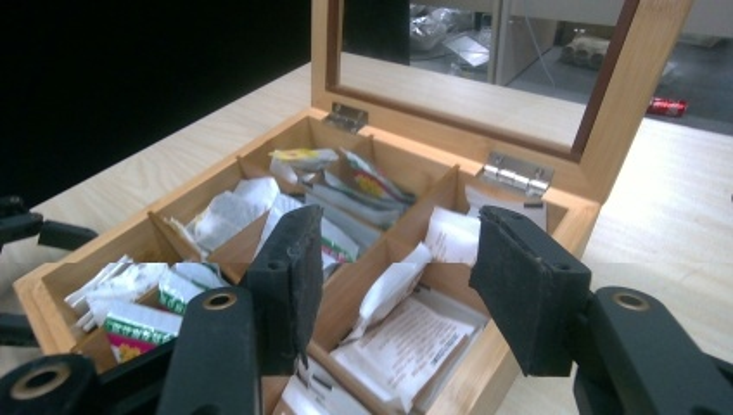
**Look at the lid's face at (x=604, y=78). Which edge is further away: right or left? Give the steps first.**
Normal (right, down, forward): x=-0.66, y=0.30, z=-0.69
Result: left

